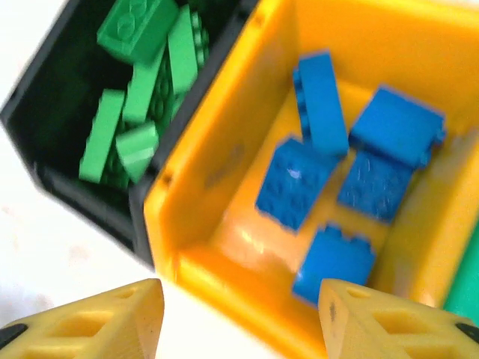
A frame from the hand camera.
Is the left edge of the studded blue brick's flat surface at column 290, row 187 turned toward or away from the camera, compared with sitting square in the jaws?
away
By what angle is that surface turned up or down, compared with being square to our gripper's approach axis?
4° down
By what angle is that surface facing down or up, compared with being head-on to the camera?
29° down
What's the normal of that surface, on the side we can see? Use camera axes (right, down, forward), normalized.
x=-0.45, y=0.43, z=-0.78
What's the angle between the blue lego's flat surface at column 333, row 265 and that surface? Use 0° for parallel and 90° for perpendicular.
42°
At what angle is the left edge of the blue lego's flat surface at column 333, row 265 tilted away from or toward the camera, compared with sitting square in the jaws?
14° away
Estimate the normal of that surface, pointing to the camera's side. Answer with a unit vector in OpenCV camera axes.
x=-0.24, y=-0.23, z=-0.94
